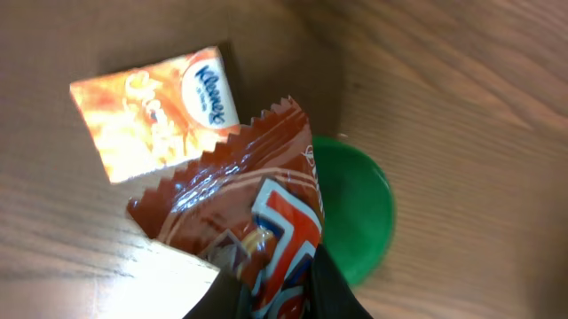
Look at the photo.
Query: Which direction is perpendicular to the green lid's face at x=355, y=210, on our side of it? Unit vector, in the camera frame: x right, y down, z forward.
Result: (0.21, 0.12, -0.97)
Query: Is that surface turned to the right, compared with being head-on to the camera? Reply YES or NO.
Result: YES
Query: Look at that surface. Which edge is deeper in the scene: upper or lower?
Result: lower
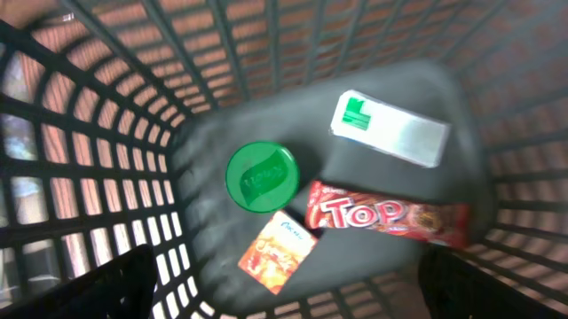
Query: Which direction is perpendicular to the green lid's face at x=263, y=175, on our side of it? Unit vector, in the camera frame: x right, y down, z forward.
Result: (0.01, -0.16, -0.99)
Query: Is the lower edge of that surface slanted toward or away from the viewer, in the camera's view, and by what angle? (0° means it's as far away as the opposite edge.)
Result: 6 degrees toward
